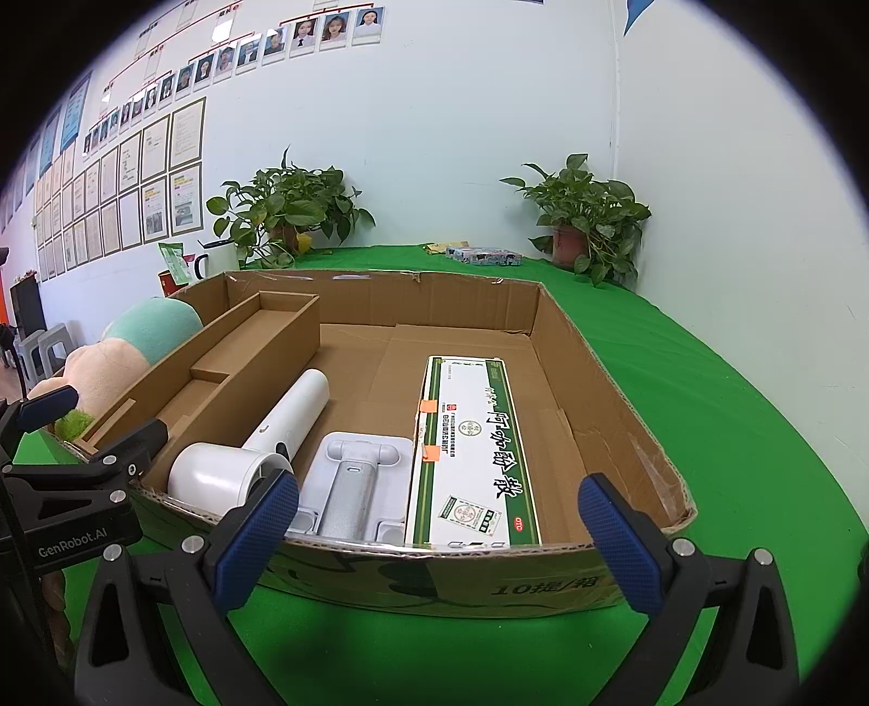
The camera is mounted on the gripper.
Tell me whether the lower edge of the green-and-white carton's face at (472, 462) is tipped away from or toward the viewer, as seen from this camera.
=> Toward the viewer
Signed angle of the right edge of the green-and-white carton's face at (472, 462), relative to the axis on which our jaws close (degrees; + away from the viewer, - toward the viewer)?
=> 0
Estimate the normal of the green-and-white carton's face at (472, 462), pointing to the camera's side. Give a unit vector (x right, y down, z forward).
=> [0.00, -0.88, -0.47]
